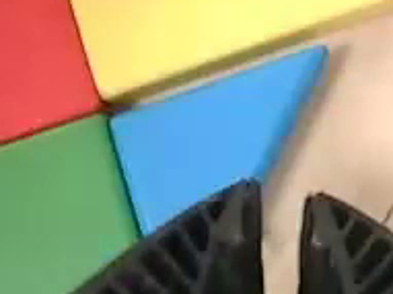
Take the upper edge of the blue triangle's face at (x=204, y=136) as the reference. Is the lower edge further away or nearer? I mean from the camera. Nearer.
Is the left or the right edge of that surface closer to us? The right edge.
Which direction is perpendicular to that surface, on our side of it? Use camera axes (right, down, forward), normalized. (-0.22, -0.17, -0.96)
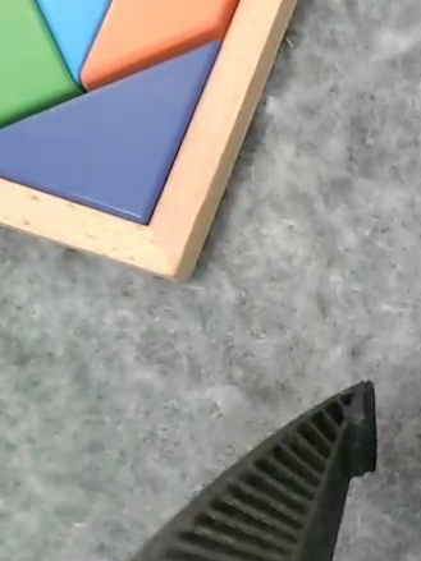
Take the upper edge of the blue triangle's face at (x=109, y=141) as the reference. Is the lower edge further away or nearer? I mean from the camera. Nearer.
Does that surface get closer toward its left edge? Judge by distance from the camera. No.
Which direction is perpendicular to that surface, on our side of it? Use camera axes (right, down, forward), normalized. (-0.26, -0.19, -0.95)
